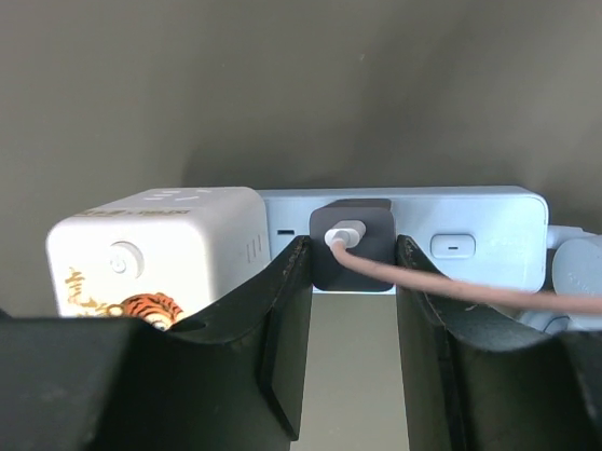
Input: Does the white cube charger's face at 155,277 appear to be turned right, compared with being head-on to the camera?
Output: No
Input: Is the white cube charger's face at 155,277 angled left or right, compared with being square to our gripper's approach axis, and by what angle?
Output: Left by 4°
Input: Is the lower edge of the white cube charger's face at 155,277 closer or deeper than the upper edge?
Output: Deeper
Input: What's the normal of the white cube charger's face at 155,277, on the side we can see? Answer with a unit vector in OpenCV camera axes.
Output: (-0.19, 0.25, -0.95)
